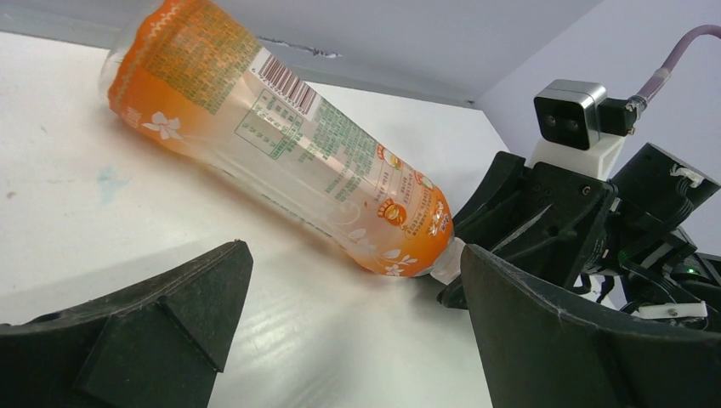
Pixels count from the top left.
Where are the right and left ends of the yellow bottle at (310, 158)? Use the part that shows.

(460, 268) and (128, 24)

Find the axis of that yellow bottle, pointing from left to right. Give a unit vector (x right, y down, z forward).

[0.74, 0.53, 0.43]

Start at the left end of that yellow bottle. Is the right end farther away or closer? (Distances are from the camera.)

farther away

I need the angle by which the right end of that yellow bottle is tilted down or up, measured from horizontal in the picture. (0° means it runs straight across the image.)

down by 36 degrees

